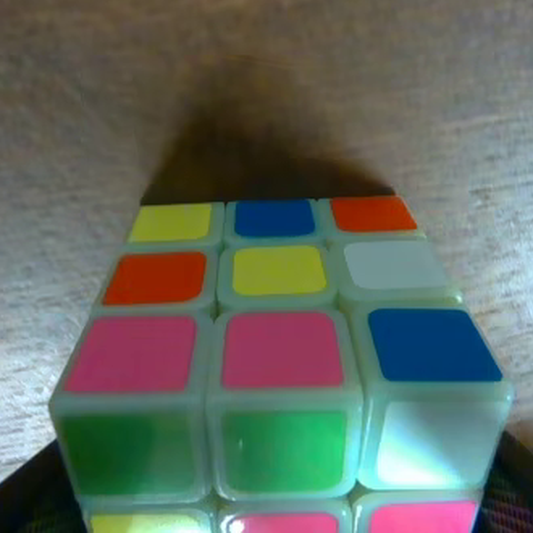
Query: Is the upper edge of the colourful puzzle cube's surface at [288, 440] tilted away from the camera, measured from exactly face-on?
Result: No.
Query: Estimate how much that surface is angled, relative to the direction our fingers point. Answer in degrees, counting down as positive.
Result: 2
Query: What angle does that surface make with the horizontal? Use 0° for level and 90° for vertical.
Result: 3 degrees.
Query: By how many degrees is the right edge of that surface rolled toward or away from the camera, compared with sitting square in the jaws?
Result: Away from the camera by 1 degree.
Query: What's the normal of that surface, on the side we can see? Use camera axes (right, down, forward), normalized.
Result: x=-0.02, y=0.50, z=-0.86
